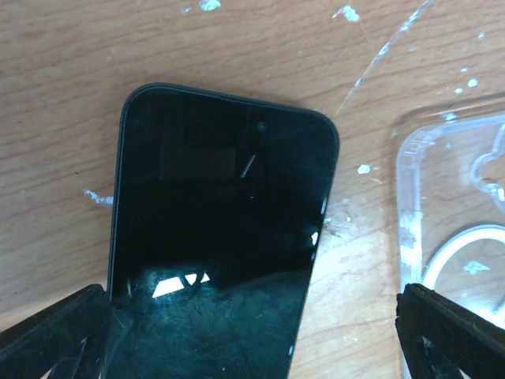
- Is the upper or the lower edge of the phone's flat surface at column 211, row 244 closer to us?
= The upper edge.
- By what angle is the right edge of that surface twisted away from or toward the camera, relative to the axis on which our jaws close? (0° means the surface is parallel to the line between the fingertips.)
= Away from the camera by 11 deg.
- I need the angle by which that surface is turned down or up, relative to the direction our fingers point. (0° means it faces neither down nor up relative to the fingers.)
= Up by 12 deg.
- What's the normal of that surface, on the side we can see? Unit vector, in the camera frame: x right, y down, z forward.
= [0.18, 0.21, -0.96]
